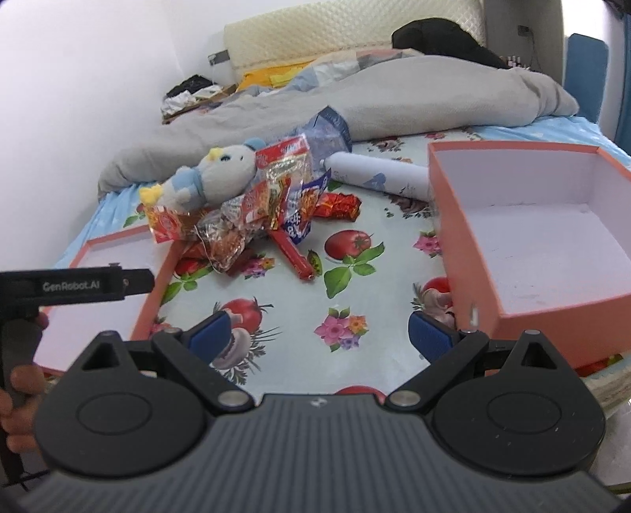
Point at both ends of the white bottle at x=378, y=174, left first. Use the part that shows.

x=322, y=162 and x=433, y=189

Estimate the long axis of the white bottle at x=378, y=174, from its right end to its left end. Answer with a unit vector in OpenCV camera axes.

(-0.75, -0.35, 0.56)

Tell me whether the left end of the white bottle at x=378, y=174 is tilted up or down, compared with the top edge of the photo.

Up.

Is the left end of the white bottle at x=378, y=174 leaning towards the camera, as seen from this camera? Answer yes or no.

No.

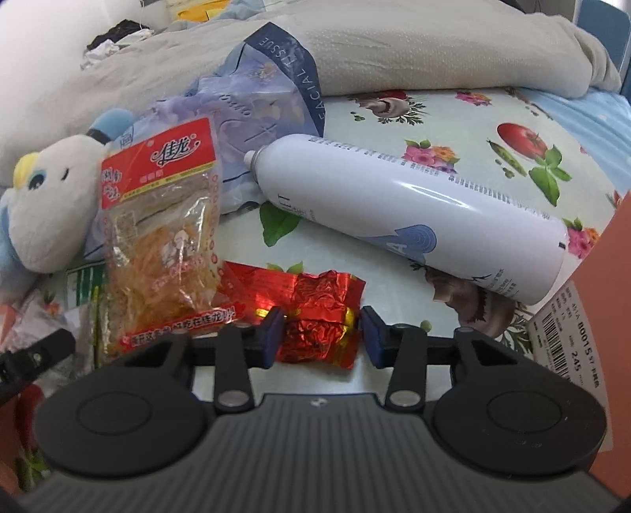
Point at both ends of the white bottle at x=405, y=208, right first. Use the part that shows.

x=557, y=276 and x=246, y=153

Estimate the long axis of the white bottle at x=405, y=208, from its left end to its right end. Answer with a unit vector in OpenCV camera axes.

(0.84, 0.40, -0.37)

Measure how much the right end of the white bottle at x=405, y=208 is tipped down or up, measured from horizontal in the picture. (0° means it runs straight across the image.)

Down by 22 deg.

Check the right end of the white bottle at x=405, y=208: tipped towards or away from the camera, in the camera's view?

Towards.

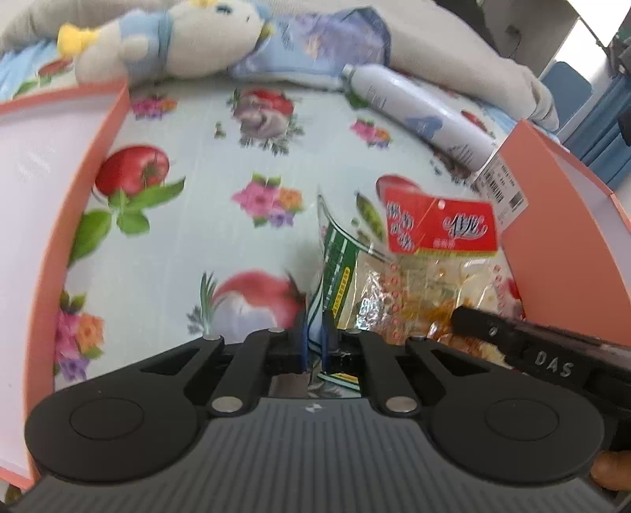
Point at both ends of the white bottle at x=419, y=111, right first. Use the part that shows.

x=487, y=163 and x=345, y=68

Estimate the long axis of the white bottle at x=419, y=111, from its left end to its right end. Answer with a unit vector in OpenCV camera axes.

(0.81, 0.58, -0.06)

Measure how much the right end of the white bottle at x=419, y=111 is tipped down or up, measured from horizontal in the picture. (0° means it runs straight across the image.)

Down by 34 deg.

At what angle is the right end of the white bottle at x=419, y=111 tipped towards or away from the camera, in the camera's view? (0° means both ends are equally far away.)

Towards by 3 deg.

